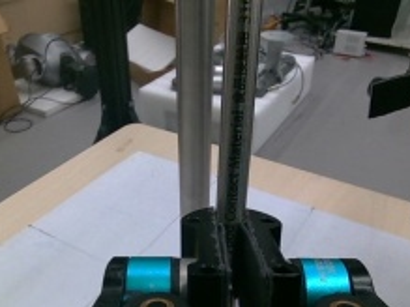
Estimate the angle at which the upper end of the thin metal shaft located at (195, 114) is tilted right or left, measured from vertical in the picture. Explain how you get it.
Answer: Ends: upper (195, 0); lower (194, 214)
Result: 0 deg
